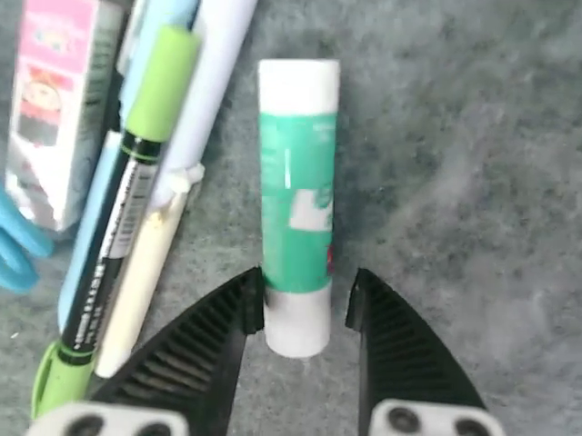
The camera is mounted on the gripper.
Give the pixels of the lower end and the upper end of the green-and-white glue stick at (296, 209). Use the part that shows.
(298, 357) and (293, 59)
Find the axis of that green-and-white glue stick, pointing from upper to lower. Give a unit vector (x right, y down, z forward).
[0.02, 0.94, 0.33]
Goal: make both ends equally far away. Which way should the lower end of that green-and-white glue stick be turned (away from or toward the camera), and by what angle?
turn it 21 degrees toward the camera
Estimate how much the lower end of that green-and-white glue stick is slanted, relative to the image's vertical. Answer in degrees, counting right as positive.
1
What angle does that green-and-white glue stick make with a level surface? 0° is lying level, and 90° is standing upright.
0 degrees
